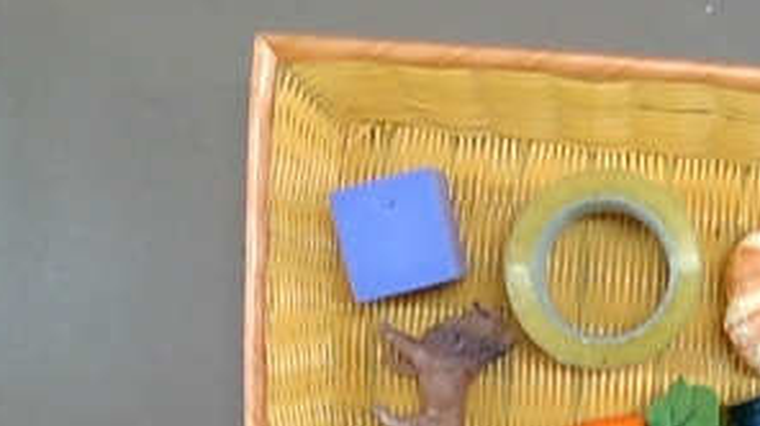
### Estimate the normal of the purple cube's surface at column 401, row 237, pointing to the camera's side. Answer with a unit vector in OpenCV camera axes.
(-0.23, -0.12, -0.97)

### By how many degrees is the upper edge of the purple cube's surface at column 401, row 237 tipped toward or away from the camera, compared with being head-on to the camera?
away by 6°

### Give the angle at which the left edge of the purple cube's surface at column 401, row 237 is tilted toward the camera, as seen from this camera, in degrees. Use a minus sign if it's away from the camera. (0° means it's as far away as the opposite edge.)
-12

